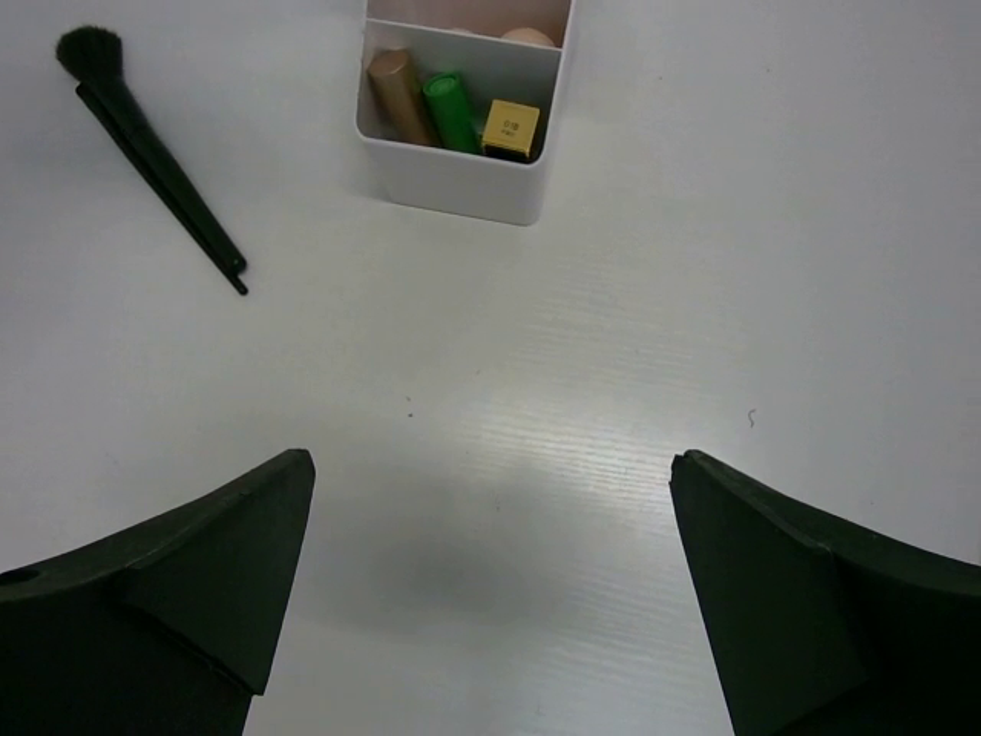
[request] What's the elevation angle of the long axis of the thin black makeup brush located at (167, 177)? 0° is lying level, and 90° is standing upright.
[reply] 1°
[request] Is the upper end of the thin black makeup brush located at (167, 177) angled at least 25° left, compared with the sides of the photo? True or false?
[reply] True
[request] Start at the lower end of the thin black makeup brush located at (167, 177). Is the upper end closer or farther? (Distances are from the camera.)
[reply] Farther
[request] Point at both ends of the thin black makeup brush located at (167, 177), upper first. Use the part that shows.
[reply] (61, 34) and (249, 291)
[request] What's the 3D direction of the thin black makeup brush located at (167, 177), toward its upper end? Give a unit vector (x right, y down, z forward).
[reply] x=-0.62, y=-0.77, z=0.18
